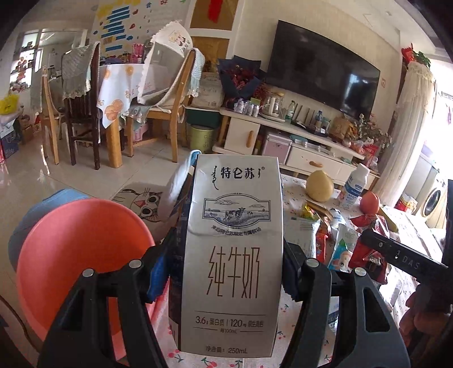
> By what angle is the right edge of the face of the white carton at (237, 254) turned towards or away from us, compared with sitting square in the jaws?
towards by 3 deg
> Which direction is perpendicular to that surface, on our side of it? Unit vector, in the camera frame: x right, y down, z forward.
[-0.02, -0.43, -0.90]
